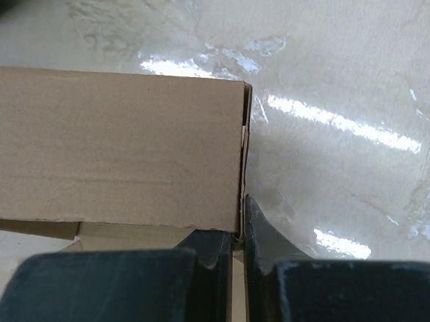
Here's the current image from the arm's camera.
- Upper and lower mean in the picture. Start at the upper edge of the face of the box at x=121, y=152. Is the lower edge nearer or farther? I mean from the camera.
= Nearer.
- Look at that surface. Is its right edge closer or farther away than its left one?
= Closer.
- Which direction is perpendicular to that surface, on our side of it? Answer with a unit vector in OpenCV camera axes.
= x=-0.09, y=-0.31, z=-0.95
